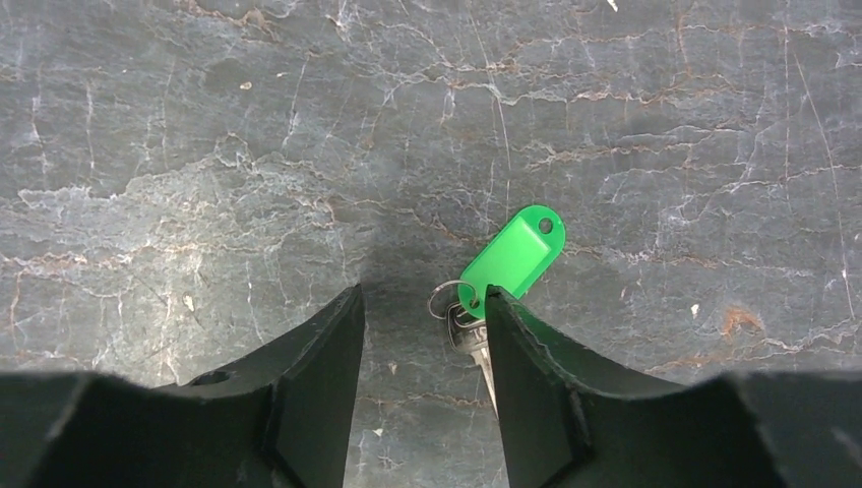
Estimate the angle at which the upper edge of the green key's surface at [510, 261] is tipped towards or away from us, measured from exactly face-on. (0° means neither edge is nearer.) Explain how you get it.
Normal (right, down, forward): [0.16, 0.03, -0.99]
Result: Towards by 4°

